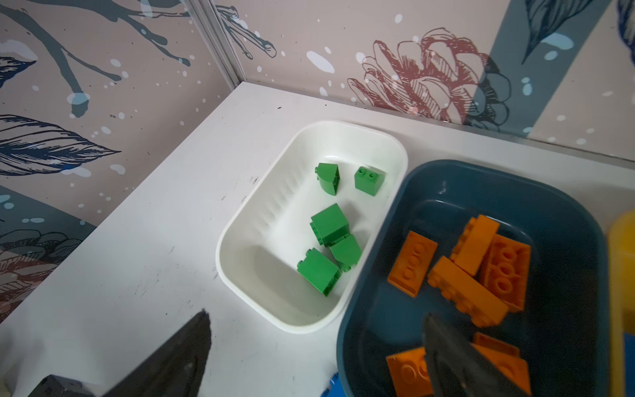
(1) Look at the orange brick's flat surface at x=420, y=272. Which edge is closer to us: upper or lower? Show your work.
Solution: Normal (right, down, forward): (-0.21, -0.49, -0.84)
Result: lower
